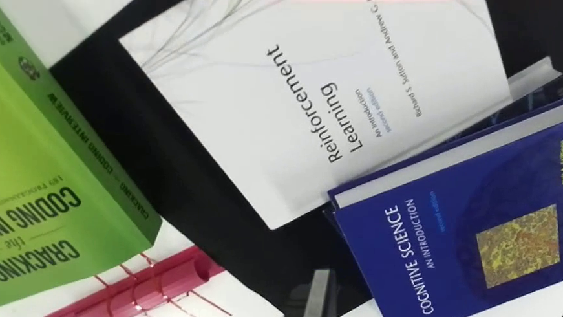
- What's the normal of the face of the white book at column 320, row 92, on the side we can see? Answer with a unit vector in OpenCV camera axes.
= x=0.02, y=0.43, z=-0.90
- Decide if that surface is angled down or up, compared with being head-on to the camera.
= Down.
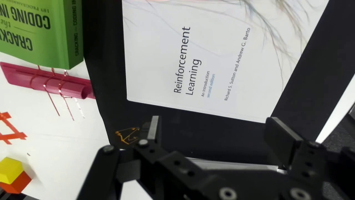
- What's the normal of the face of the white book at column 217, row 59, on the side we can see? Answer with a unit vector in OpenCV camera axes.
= x=-0.13, y=0.55, z=-0.83
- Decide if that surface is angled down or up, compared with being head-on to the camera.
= Down.
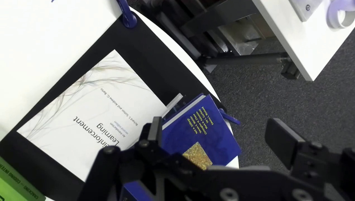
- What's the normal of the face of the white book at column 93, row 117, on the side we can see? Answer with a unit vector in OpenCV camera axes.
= x=0.34, y=0.15, z=-0.93
